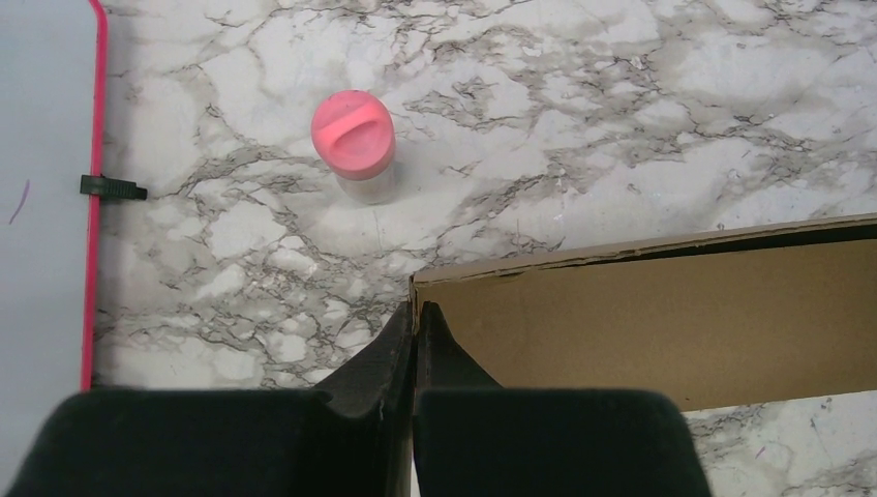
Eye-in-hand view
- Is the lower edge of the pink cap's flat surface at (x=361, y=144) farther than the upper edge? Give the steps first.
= Normal (right, down, forward): [0.31, 0.40, -0.86]
Result: Yes.
